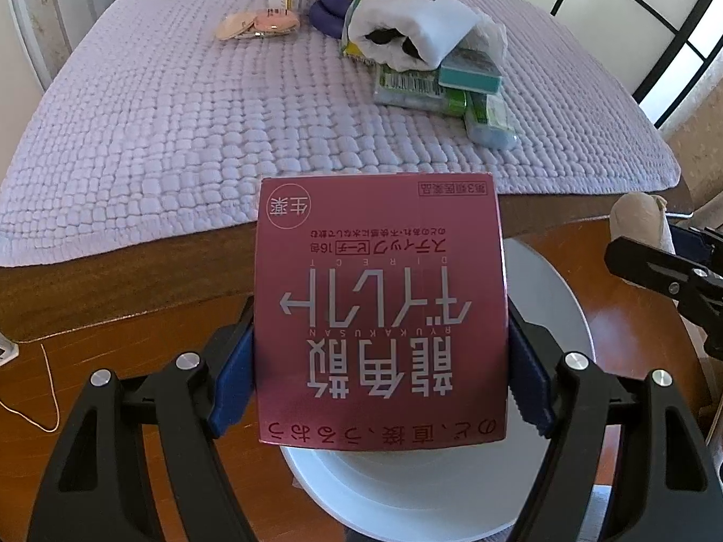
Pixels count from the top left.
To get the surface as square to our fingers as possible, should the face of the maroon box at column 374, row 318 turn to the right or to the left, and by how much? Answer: Turn it right by 1°.
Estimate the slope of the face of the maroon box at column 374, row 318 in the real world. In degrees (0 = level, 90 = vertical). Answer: 18°.
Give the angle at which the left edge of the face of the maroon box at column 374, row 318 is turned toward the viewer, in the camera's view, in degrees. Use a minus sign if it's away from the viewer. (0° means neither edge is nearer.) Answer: -1
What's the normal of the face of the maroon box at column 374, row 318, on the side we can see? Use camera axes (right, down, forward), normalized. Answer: [-0.06, -0.13, -0.99]
